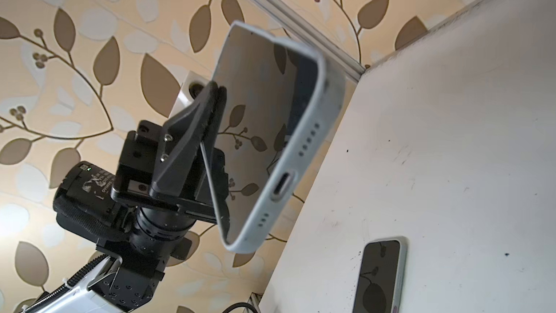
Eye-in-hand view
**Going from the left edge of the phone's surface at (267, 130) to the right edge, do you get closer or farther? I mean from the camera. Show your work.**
Normal (right, down, forward): x=-0.82, y=-0.33, z=-0.46
Result: closer

